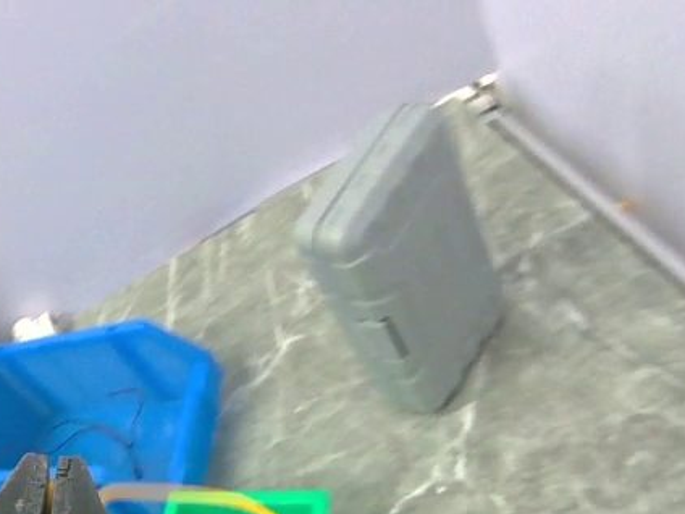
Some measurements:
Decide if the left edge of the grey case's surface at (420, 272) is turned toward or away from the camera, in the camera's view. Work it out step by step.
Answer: Normal (right, down, forward): [0.80, 0.15, -0.59]
Result: toward the camera
